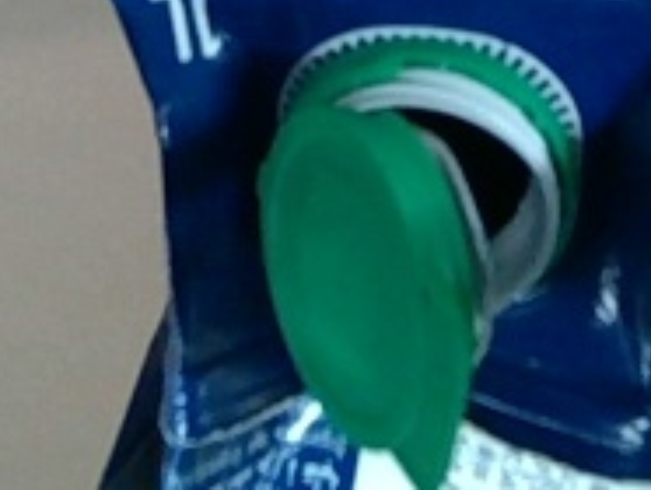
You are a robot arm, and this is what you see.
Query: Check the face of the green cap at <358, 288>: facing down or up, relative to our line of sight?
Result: down
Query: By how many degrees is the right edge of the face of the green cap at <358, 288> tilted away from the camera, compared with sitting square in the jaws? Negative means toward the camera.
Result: -41
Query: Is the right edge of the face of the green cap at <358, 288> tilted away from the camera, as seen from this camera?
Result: no
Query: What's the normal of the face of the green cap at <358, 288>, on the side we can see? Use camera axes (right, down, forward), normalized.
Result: (-0.70, 0.31, -0.64)
